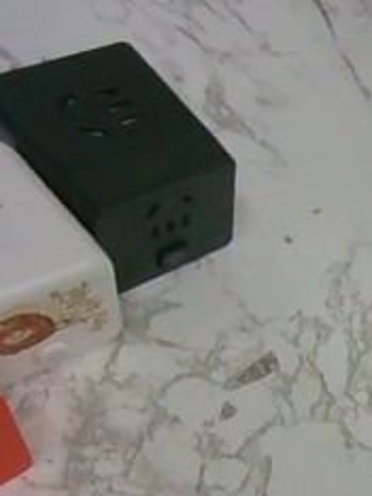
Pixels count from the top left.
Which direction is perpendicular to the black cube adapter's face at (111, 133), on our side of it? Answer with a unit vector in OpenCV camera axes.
[0.04, -0.57, -0.82]

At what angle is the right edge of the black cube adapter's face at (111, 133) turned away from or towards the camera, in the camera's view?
1 degree away from the camera.

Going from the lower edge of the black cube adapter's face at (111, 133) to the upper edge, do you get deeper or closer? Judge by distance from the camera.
Deeper.

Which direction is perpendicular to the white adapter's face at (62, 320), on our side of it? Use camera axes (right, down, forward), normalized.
[0.53, 0.70, -0.48]

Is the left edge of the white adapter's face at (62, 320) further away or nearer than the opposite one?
Nearer.

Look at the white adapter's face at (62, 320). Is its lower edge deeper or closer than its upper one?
Deeper.

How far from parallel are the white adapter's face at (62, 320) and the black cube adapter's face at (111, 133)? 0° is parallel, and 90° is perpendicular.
89 degrees.

